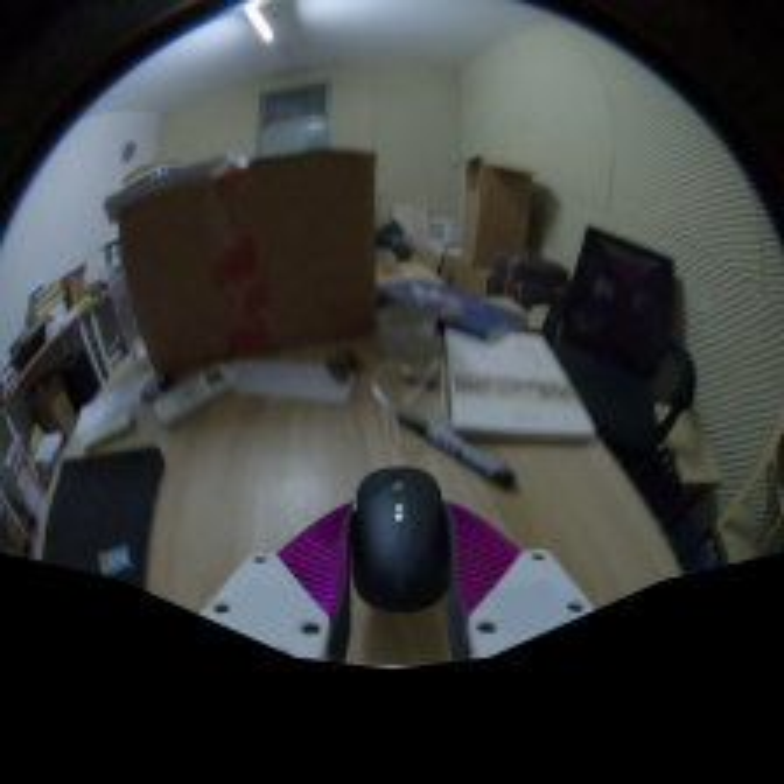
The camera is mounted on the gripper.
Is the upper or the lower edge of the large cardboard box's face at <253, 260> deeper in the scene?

the lower edge

